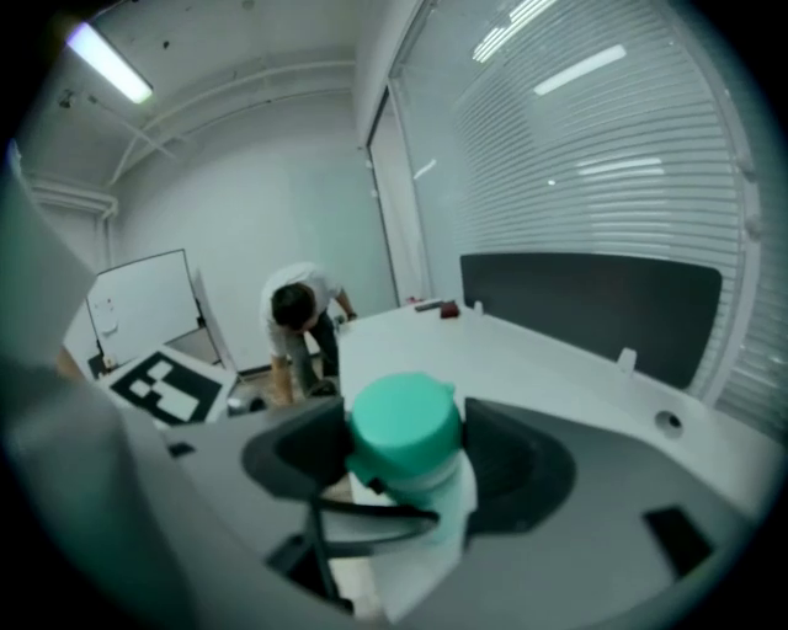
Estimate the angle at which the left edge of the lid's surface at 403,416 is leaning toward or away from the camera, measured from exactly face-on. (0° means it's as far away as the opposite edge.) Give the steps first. Normal (right, down, forward): (-0.11, -0.88, -0.46)
Result: away from the camera by 6°
